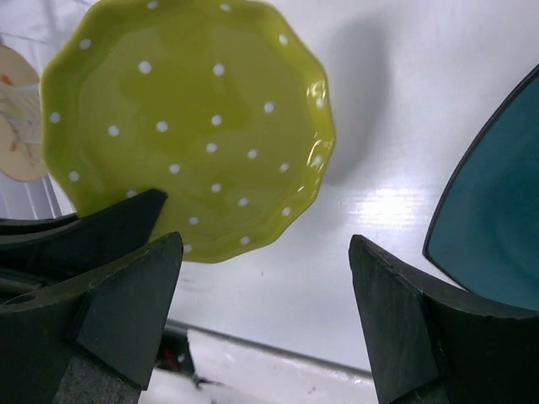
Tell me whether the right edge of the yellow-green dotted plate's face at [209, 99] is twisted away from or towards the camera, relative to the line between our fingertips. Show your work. Normal (right, down, forward): (0.12, 0.38, -0.92)
Line between the fingertips: (1.00, 0.00, -0.03)
Result: Away
